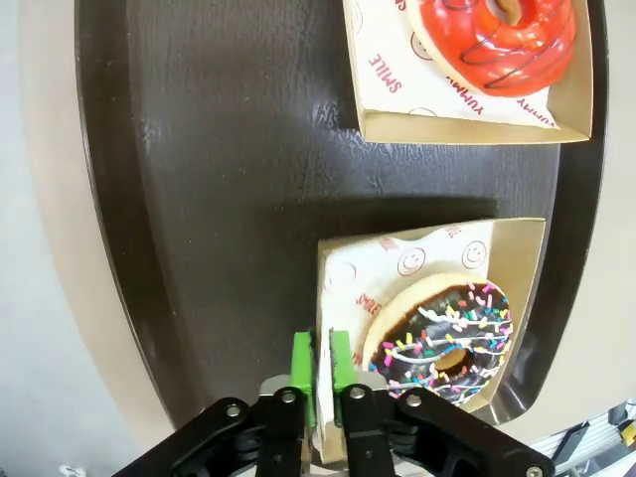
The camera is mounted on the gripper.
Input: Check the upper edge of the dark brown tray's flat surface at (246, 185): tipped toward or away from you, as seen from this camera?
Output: toward
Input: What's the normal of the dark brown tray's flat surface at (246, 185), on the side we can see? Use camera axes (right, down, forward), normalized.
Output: (0.05, 0.37, -0.93)
